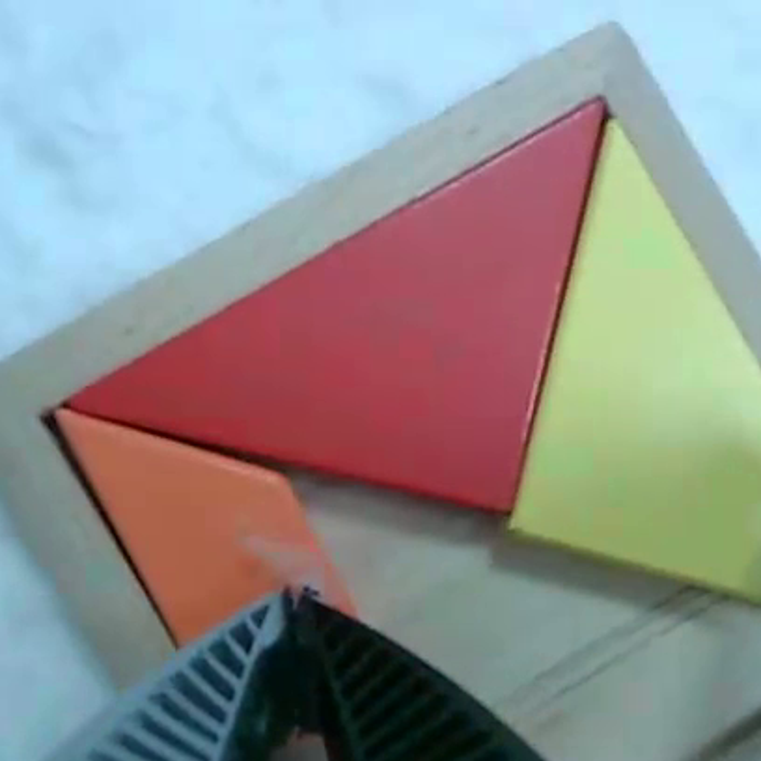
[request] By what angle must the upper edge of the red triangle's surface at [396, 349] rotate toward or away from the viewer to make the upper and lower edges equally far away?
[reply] turn it toward the viewer by 6°
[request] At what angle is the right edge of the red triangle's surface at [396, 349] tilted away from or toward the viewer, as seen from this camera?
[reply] away by 7°
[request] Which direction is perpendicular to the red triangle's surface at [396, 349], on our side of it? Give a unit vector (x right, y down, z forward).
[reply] (0.11, -0.07, -0.99)
